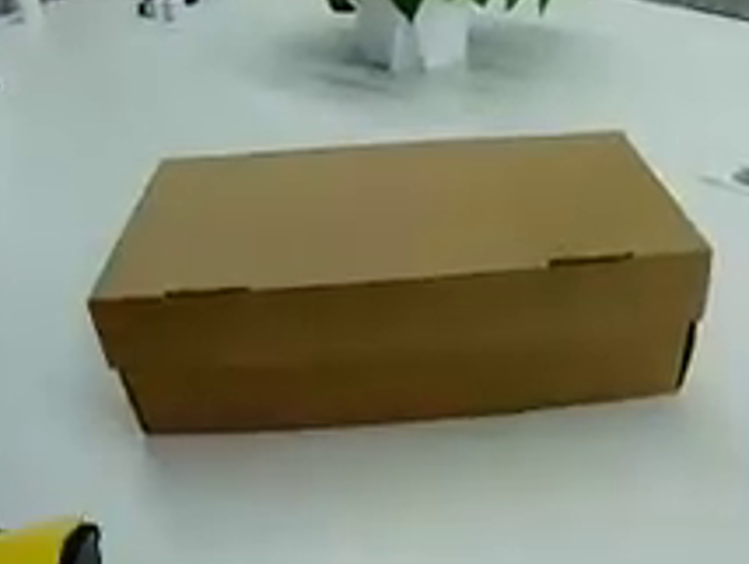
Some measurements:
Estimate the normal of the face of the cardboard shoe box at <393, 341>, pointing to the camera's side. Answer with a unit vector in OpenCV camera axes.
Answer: (0.01, 0.59, -0.81)
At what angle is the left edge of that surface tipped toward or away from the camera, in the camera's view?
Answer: toward by 3 degrees
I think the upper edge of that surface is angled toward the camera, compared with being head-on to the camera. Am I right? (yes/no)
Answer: yes
